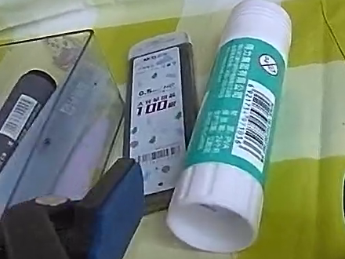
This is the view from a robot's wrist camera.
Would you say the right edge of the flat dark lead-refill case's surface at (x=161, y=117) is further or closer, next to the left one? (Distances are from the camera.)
Closer.
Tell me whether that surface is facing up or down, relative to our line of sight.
Up.
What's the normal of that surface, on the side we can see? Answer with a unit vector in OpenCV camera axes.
[-0.33, -0.69, -0.64]
